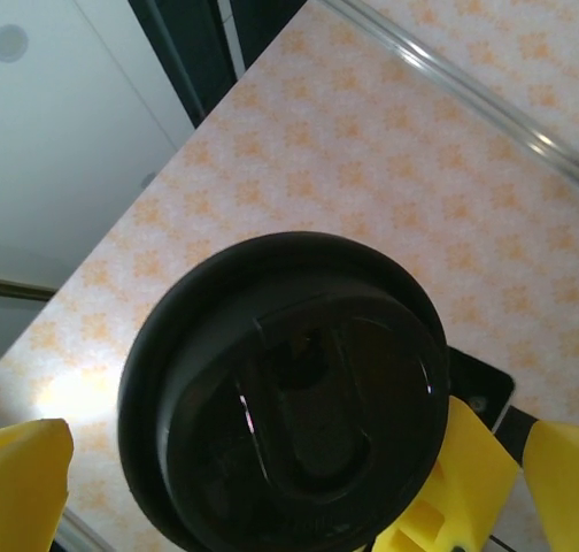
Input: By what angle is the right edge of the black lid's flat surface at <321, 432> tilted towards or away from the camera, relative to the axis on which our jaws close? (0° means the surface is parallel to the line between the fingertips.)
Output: away by 18 degrees
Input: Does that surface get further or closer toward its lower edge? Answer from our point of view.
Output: further
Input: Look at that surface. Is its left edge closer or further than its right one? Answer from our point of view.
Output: closer
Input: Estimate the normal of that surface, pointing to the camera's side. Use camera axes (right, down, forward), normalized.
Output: x=0.29, y=0.15, z=-0.95
